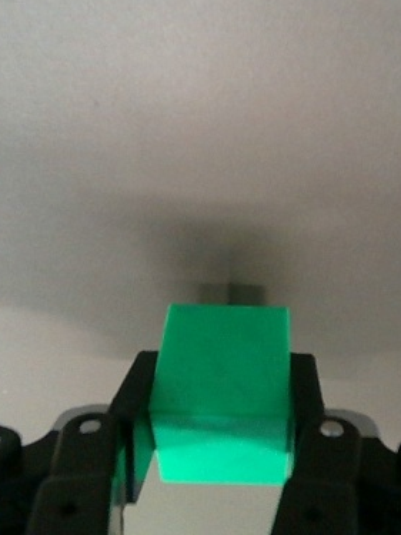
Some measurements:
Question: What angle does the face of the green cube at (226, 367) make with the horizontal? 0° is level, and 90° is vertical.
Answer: 89°

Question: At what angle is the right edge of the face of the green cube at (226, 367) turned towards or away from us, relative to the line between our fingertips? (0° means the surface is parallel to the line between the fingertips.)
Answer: 0°

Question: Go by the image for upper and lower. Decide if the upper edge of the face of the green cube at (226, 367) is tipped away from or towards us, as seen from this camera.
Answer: away

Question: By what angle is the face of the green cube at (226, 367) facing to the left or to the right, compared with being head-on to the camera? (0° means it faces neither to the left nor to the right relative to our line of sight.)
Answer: left by 4°

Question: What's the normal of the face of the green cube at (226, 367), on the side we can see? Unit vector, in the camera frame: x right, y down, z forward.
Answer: [-0.08, -0.72, -0.68]

